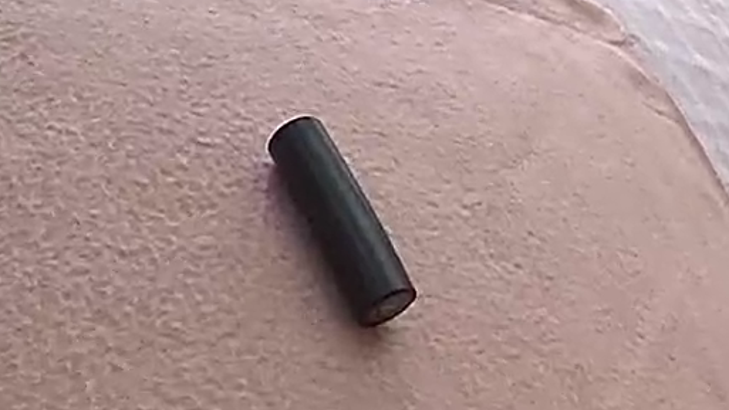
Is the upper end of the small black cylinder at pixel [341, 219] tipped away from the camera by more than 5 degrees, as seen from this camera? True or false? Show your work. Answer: Ends: upper [287, 122]; lower [390, 319]
Axis, lower to upper (right, down, forward): (-0.45, -0.80, 0.41)
Result: True.
